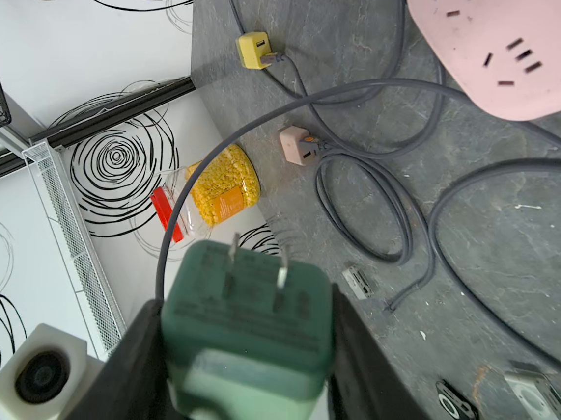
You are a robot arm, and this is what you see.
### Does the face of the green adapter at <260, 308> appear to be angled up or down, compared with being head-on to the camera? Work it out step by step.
Normal (right, down, forward): (0.19, -0.58, -0.79)
Result: Up

